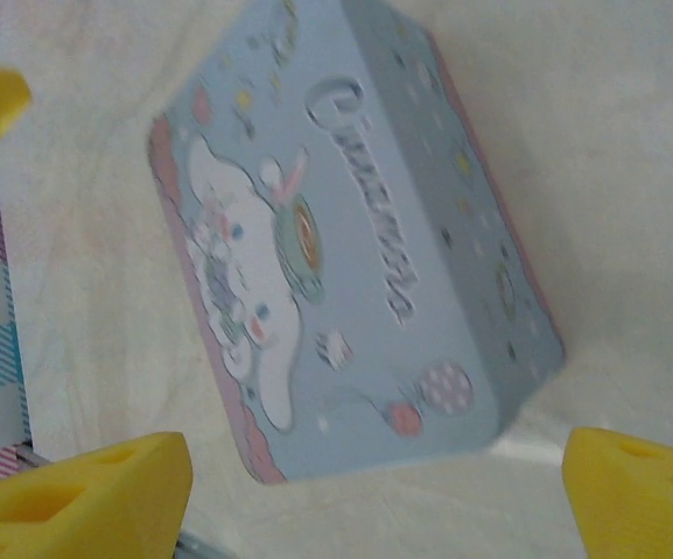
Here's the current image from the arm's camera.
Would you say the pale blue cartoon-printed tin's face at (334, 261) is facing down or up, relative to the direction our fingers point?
Up.
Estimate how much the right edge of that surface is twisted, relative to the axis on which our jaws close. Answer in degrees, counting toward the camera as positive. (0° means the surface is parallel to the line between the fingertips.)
37
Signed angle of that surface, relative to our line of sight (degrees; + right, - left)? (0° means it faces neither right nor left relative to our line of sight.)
-42
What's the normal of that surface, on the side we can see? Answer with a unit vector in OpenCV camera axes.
x=-0.66, y=0.09, z=-0.75
